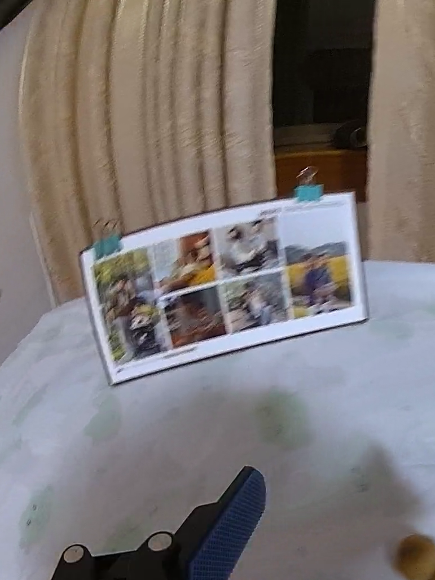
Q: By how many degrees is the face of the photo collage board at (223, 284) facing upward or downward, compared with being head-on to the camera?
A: 5 degrees down
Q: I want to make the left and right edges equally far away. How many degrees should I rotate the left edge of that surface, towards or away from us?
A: Turn it 2 degrees towards us
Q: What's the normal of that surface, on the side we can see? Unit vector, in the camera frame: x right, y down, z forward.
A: x=-0.05, y=0.10, z=-0.99
